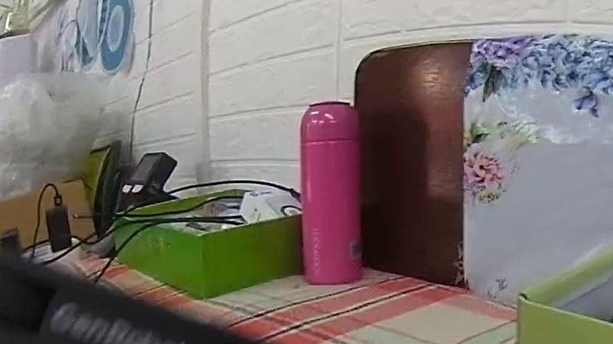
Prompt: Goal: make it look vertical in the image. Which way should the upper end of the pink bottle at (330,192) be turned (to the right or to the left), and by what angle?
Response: Turn it to the right by 1°

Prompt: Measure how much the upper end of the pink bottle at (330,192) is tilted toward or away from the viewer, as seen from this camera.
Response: Toward the viewer by 3°

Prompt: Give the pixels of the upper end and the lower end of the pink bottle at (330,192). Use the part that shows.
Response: (330,102) and (333,284)

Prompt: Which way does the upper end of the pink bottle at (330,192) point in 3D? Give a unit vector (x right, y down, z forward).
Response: x=-0.04, y=-1.00, z=-0.02

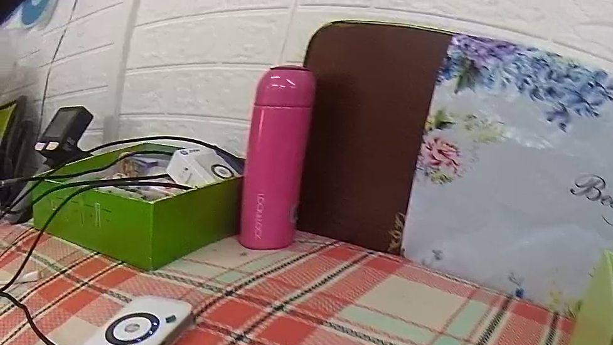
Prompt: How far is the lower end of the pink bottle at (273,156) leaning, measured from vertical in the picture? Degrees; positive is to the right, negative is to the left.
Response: -8

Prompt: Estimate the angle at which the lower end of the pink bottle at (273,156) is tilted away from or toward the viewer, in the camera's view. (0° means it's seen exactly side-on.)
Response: Away from the viewer by 7°

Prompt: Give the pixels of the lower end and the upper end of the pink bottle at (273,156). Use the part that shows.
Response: (264,249) and (289,66)

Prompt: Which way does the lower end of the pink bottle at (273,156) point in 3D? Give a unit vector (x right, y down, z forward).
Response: x=-0.09, y=0.99, z=0.14

